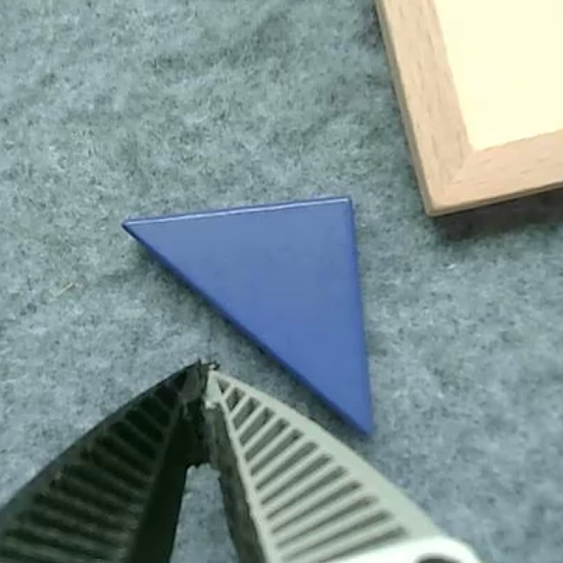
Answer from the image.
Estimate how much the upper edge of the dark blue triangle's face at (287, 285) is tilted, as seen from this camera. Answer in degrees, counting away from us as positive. 4
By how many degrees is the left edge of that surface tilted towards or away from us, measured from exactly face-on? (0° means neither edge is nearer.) Away from us by 4°.
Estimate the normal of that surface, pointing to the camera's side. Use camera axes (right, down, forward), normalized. (-0.08, -0.08, -0.99)
